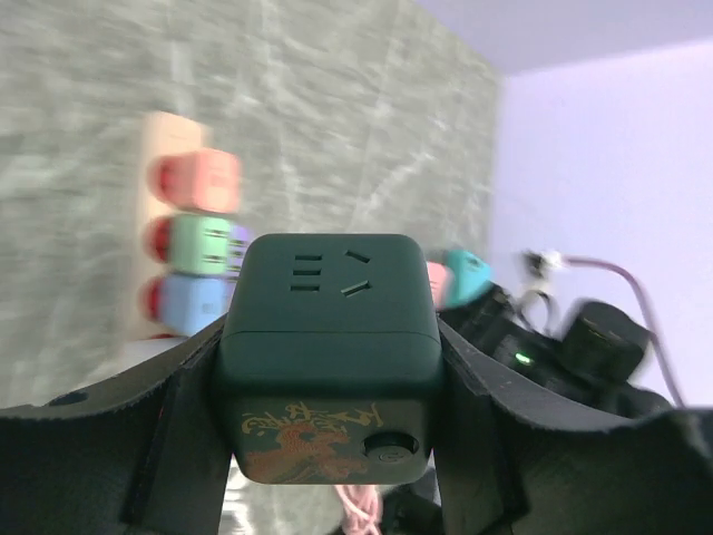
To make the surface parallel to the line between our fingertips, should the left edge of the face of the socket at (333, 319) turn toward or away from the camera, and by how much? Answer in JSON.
{"turn": "away", "degrees": 1}
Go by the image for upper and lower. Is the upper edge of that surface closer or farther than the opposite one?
farther
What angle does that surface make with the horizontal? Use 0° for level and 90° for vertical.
69°
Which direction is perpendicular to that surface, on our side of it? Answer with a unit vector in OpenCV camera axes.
x=0.01, y=-0.75, z=-0.66
